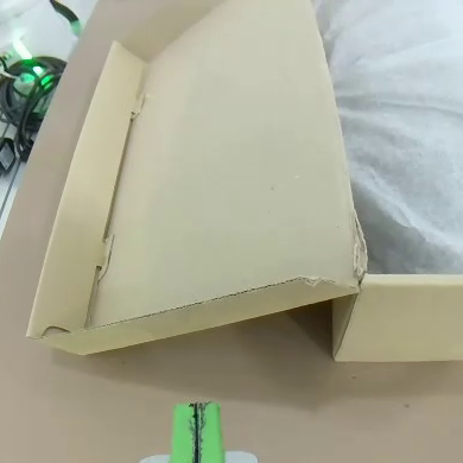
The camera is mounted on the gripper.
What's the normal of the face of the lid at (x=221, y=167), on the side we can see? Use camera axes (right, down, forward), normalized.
x=-0.70, y=-0.39, z=-0.61
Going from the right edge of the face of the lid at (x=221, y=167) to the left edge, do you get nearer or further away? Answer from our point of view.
further away
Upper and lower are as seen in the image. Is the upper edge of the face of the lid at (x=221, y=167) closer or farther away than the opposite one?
farther away
